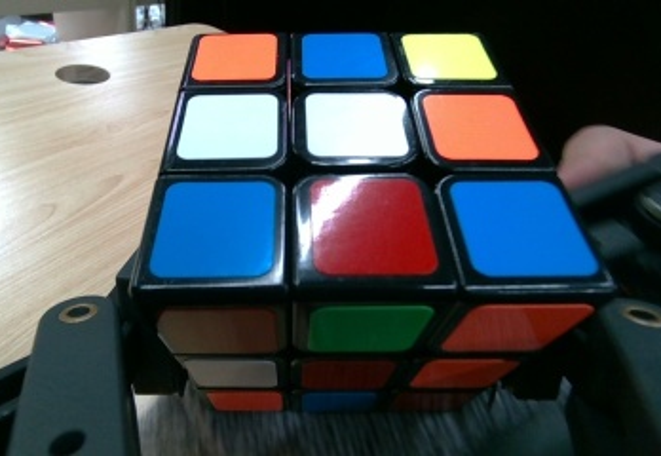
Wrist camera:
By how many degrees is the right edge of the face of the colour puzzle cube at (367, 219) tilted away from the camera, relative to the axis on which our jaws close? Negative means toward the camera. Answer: 0
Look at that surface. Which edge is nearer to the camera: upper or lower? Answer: lower
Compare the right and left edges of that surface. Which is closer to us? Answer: left
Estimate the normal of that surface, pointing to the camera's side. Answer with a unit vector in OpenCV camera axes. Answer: x=0.09, y=-0.54, z=-0.84
